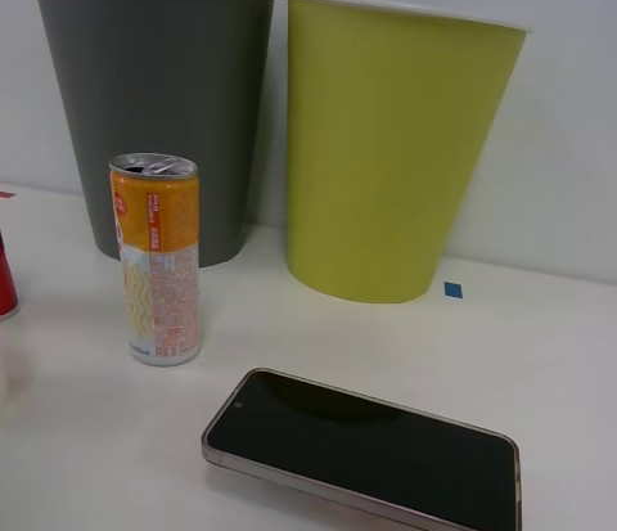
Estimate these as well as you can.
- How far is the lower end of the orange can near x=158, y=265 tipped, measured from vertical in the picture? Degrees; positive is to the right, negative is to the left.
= 4
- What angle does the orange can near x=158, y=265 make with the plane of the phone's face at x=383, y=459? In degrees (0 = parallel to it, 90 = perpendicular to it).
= 89°
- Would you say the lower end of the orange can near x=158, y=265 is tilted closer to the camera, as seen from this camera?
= nope
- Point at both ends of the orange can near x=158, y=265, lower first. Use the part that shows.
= x=166, y=365 and x=150, y=154
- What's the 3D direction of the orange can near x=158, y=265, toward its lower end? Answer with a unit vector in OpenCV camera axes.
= [-0.11, 0.91, 0.39]
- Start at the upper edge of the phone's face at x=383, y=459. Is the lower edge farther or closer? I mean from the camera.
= closer
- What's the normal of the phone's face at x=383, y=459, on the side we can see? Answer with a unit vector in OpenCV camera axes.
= [0.12, -0.91, -0.39]
